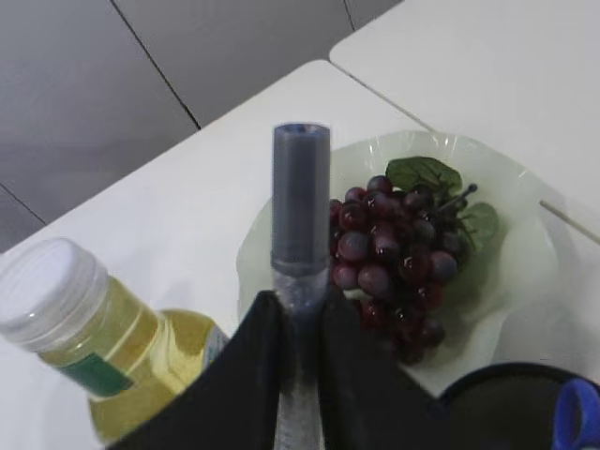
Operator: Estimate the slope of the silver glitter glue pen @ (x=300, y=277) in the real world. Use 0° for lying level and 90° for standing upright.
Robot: 56°
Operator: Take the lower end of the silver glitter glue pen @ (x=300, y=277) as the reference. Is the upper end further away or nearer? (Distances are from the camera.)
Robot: nearer
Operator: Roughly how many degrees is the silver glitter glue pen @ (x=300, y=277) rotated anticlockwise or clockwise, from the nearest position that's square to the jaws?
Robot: 0°
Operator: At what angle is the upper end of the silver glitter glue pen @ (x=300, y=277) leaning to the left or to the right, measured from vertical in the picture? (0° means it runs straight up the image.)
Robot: 1° to the right
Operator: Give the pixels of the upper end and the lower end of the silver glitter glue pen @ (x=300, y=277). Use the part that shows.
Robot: (x=301, y=124) and (x=298, y=449)
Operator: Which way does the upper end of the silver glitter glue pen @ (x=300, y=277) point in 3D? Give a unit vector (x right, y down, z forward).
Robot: x=0.01, y=-0.94, z=-0.35
